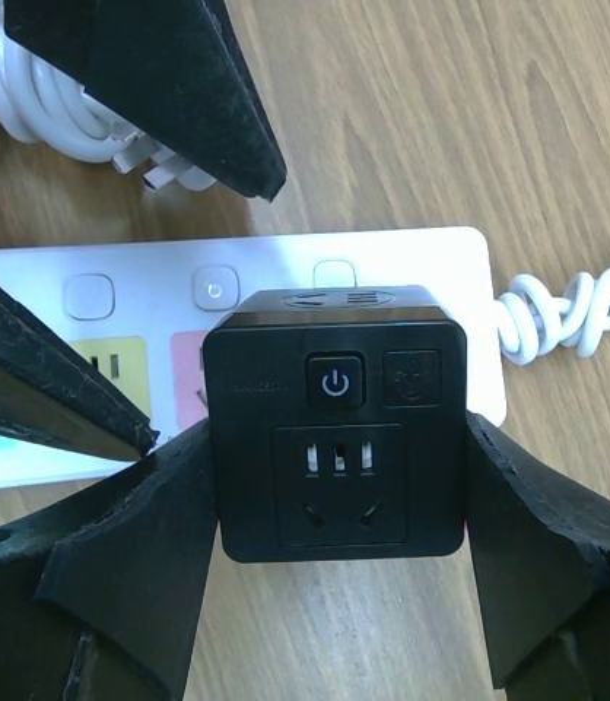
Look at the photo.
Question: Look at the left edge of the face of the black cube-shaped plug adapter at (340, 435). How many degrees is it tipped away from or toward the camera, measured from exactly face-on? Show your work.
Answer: Normal (right, down, forward): (-0.07, 0.23, -0.97)
Result: Away by 1 degree

